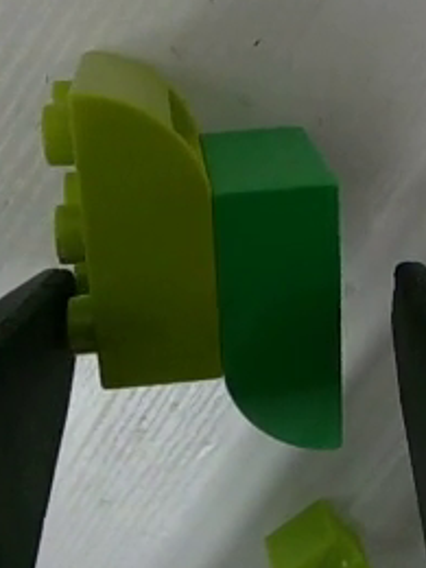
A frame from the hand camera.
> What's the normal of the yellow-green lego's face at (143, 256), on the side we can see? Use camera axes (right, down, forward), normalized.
[0.00, 0.41, -0.91]
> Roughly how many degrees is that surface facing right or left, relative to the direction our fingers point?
Right by 4 degrees
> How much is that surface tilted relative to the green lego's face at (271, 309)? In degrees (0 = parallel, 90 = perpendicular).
3 degrees
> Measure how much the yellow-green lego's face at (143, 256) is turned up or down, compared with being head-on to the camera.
Down by 23 degrees
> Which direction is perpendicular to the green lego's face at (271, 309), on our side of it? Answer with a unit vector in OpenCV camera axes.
[0.05, 0.39, -0.92]
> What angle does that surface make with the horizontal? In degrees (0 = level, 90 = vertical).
4 degrees
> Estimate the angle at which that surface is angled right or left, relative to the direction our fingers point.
Right by 7 degrees
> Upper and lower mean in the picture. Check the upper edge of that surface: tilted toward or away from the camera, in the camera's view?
Toward the camera
